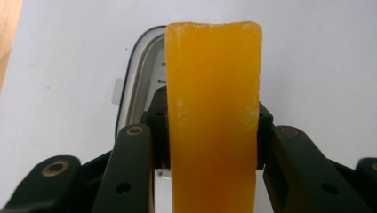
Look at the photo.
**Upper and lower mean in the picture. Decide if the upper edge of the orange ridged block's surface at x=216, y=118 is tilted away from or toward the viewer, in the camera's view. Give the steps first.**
Normal (right, down, forward): x=0.04, y=0.16, z=-0.99
Result: Toward.

